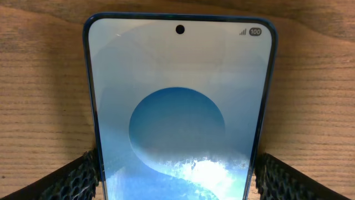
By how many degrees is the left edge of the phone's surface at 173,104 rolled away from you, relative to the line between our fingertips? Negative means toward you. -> 0
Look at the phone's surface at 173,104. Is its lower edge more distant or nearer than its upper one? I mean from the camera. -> more distant
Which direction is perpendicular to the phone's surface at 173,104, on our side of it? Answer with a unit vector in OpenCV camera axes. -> [0.00, 0.34, -0.94]
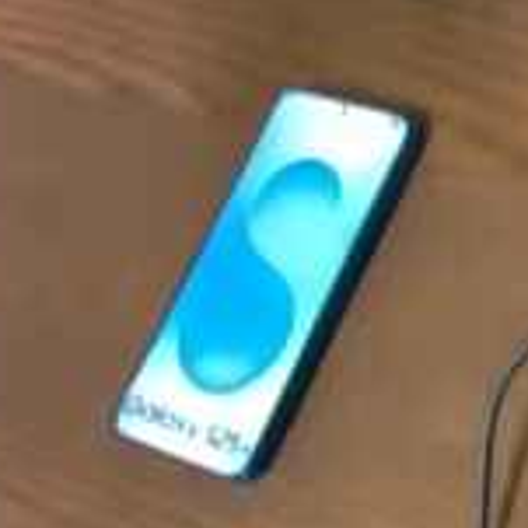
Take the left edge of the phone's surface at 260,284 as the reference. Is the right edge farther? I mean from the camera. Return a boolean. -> false
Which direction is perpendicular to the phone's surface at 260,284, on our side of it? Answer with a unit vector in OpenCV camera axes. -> [-0.70, -0.33, -0.63]
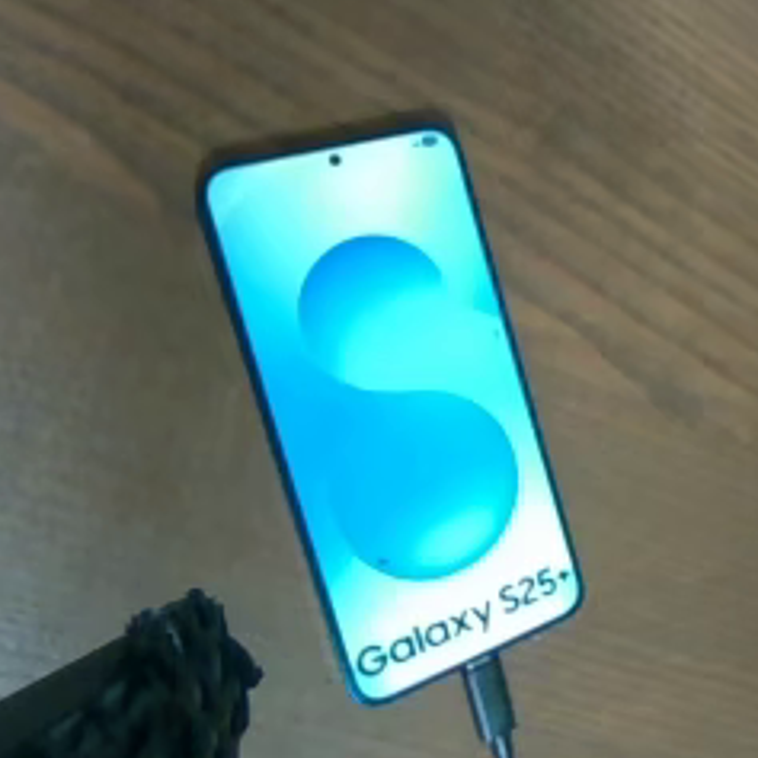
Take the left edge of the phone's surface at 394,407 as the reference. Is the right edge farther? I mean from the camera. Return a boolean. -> true
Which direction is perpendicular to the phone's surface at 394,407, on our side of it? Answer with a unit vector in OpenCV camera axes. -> [0.24, 0.00, -0.97]
